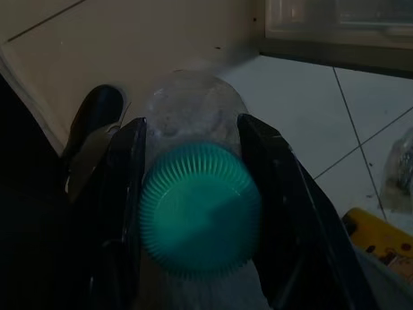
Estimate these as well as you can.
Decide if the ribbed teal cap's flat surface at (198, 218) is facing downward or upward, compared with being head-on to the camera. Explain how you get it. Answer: Normal (right, down, forward): [0.07, 0.19, -0.98]
Result: downward
